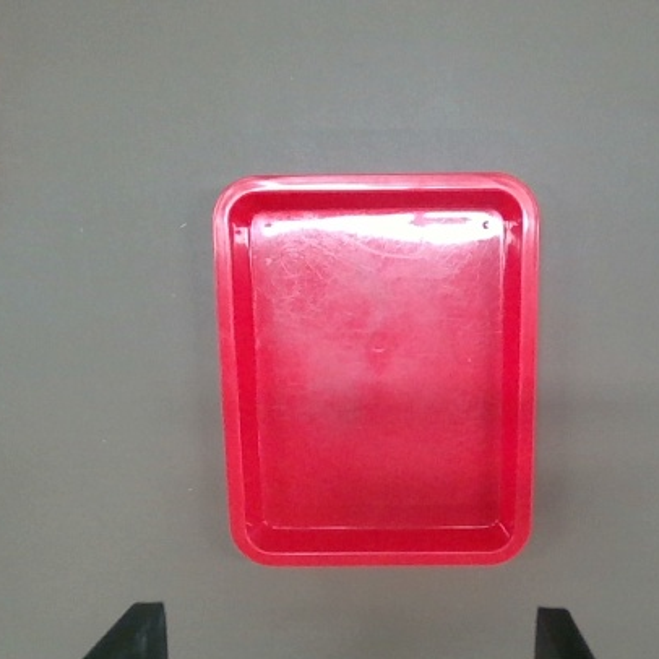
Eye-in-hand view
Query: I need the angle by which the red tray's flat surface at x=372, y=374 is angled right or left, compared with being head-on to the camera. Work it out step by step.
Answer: Normal (right, down, forward): [-0.12, 0.07, -0.99]
Result: 3° left
